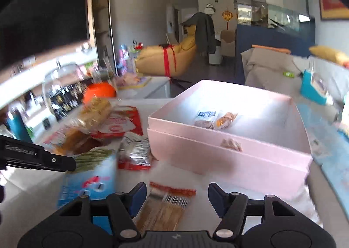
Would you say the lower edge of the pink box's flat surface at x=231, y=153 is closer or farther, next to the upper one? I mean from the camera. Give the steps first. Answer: Normal (right, down, forward): [-0.50, 0.39, -0.78]
Result: Farther.
